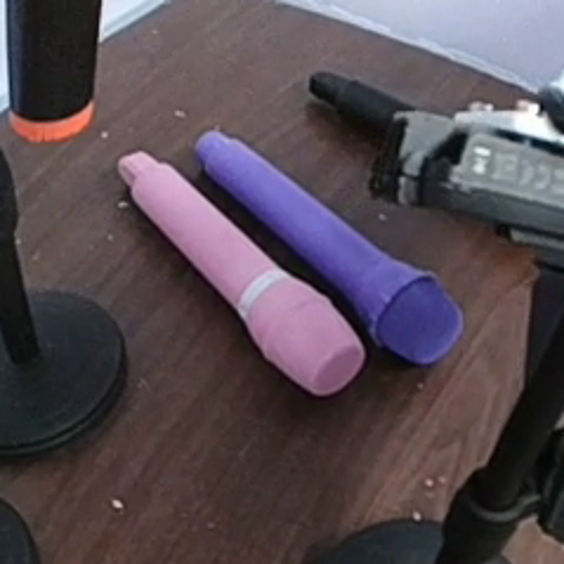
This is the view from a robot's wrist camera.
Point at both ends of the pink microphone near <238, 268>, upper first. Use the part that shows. <127, 153> and <349, 382>
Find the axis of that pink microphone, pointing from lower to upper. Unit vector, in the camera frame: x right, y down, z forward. x=-0.56, y=-0.56, z=0.61
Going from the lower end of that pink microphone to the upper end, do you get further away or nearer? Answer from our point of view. further away
